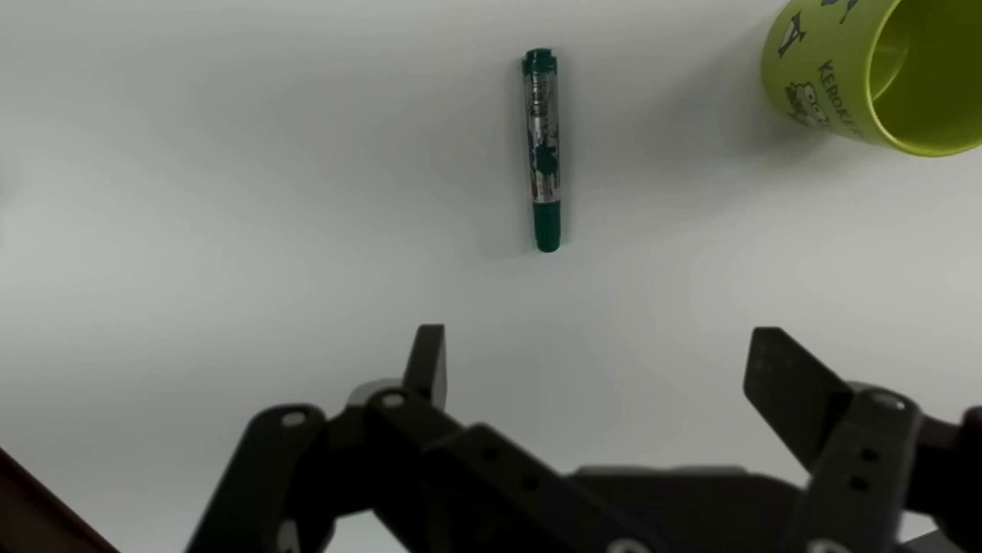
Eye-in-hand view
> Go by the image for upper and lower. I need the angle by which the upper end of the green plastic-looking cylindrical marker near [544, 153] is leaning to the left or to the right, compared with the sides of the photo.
3 degrees left.
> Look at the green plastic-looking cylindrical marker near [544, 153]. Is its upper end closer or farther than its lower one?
Closer.
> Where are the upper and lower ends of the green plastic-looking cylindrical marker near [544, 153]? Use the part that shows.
[539, 48] and [548, 251]
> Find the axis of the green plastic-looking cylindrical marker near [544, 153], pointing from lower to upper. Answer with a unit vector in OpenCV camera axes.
[-0.09, -0.90, -0.42]
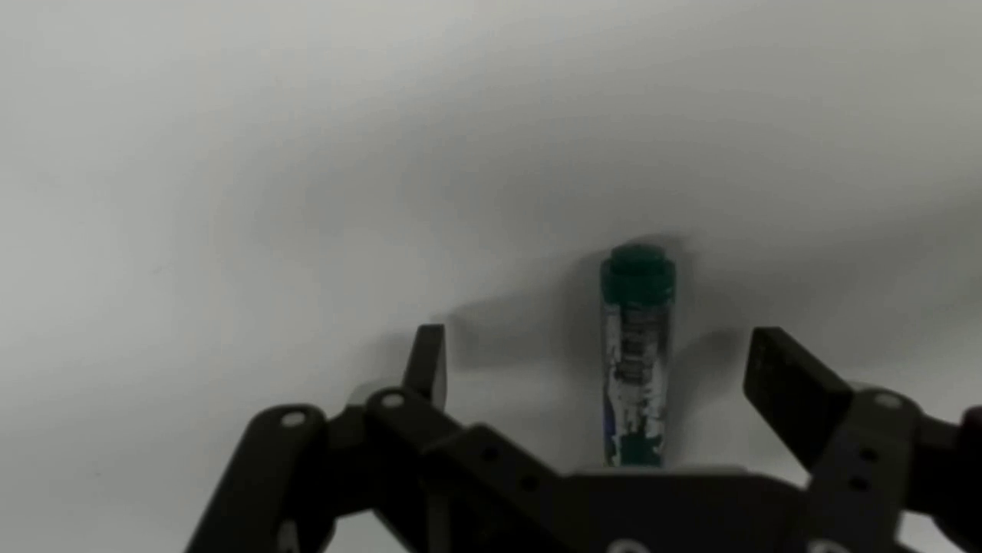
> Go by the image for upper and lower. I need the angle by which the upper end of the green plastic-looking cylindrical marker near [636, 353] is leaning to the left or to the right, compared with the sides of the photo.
1 degree right.
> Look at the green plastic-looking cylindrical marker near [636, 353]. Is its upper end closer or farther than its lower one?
Closer.
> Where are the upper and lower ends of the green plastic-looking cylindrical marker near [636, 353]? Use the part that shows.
[638, 243] and [633, 468]
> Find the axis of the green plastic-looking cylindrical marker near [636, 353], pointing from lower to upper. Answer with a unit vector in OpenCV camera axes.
[-0.06, -0.94, -0.33]
